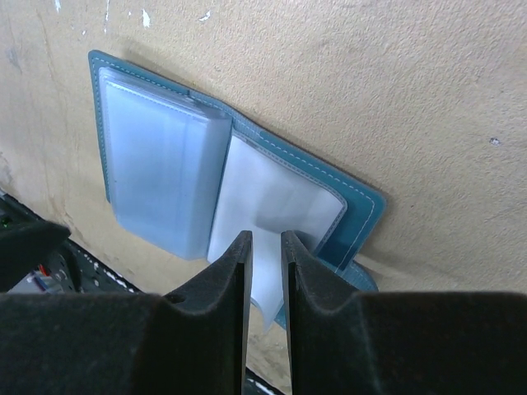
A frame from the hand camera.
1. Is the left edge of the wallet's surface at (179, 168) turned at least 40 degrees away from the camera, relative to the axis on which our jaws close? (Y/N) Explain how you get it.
Normal (right, down, forward): x=-0.41, y=0.49, z=-0.77
Line between the fingertips: x=1.00, y=-0.01, z=-0.02
Result: N
